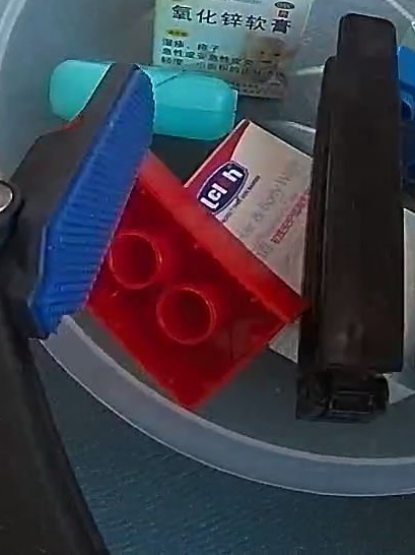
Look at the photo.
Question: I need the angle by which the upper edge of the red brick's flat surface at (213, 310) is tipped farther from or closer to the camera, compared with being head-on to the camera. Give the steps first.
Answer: Normal (right, down, forward): [-0.31, 0.04, -0.95]
Result: 6° closer to the camera

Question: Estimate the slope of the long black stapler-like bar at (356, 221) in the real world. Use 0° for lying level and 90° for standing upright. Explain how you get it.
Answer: Ends: lower (346, 423); upper (361, 15)
Axis, upper to lower (right, down, forward): [-0.17, 0.93, -0.32]
Up: [-0.02, -0.27, -0.96]
Result: 3°

